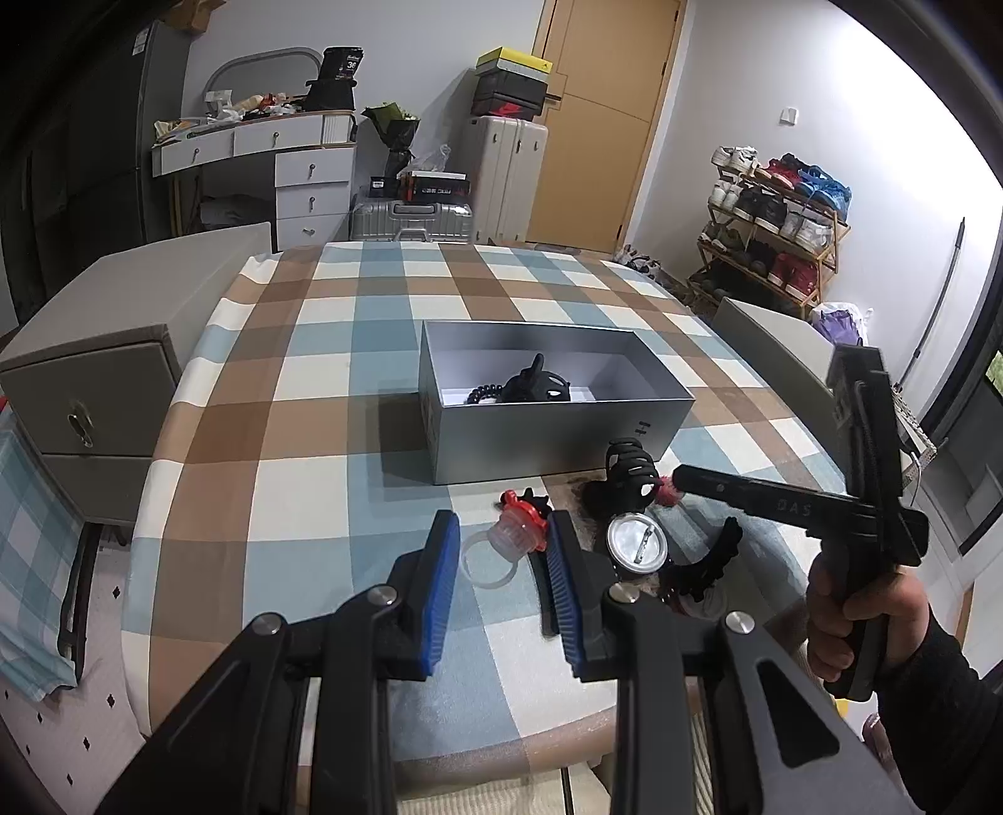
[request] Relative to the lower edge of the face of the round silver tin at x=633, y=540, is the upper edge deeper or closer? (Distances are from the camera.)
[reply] deeper
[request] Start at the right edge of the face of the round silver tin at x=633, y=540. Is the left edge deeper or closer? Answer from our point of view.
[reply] closer
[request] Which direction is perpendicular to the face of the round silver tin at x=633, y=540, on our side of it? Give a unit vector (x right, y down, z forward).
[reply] (0.21, -0.73, -0.65)
